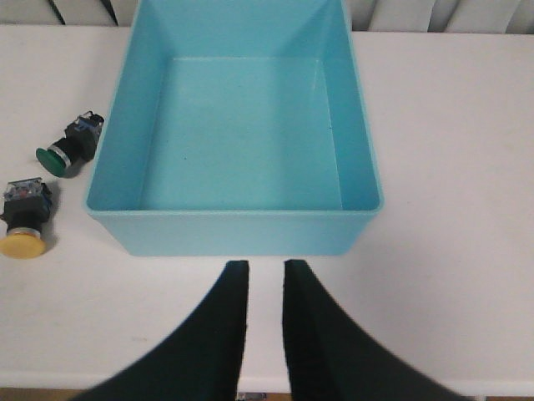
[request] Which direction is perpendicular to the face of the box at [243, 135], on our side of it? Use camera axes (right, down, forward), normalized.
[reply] (0.02, -0.52, -0.85)
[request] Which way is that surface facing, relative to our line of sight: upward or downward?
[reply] Up
